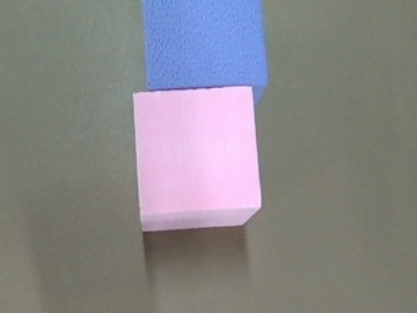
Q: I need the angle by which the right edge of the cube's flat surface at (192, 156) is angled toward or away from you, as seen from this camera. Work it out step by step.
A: Normal (right, down, forward): x=0.09, y=-0.27, z=-0.96
Result: away by 4 degrees
